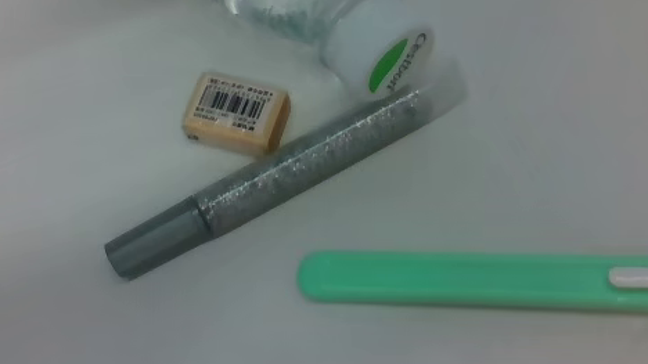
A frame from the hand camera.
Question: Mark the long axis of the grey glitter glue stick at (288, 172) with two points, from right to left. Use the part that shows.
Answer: (462, 80) and (111, 264)

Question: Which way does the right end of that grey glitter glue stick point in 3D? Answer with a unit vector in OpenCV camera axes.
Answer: x=0.88, y=-0.46, z=0.11

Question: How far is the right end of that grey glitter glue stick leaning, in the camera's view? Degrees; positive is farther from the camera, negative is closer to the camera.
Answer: 5

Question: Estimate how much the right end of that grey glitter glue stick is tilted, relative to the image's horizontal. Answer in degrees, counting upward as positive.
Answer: 28

